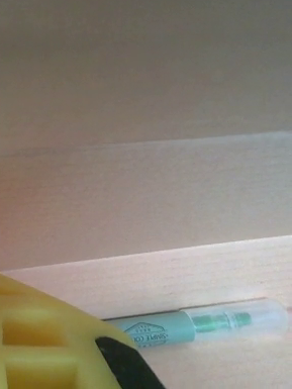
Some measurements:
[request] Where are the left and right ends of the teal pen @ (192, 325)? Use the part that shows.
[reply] (109, 335) and (290, 314)
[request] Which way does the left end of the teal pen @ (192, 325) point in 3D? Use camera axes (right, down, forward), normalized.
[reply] [-0.87, 0.11, -0.48]
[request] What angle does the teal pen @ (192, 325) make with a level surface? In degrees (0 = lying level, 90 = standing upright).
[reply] 1°
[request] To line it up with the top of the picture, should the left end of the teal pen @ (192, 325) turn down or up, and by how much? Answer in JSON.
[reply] {"turn": "up", "degrees": 7}
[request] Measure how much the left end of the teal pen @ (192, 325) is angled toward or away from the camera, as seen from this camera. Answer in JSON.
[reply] {"direction": "toward", "degrees": 31}
